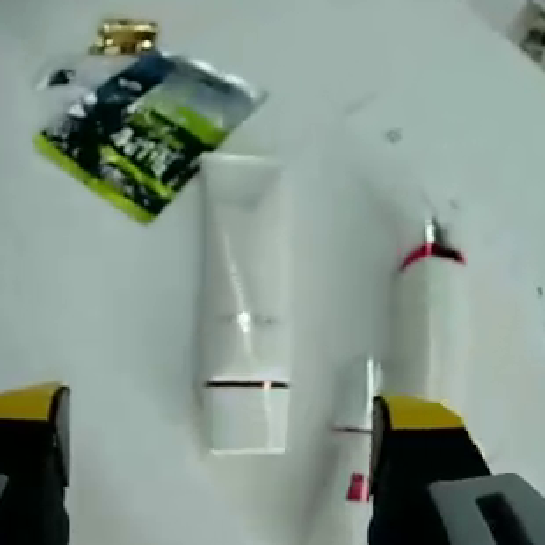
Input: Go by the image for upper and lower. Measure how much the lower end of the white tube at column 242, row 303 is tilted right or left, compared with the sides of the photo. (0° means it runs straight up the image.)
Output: 1 degree right
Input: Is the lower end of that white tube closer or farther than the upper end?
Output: closer
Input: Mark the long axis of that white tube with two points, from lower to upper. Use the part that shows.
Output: column 244, row 454 and column 237, row 152
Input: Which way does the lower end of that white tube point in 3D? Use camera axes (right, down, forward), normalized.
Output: (0.08, 0.82, -0.56)
